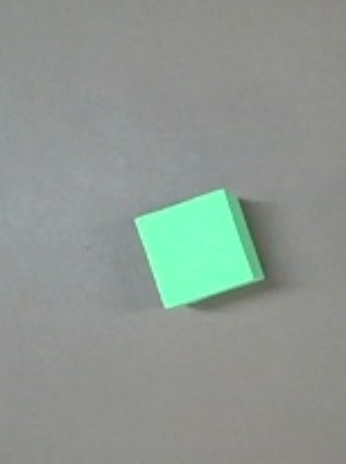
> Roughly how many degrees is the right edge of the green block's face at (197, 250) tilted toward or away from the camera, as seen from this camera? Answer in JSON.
{"direction": "toward", "degrees": 10}
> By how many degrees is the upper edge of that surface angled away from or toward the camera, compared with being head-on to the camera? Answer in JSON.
{"direction": "away", "degrees": 2}
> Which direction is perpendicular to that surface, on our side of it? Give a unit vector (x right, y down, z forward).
x=-0.20, y=-0.05, z=-0.98
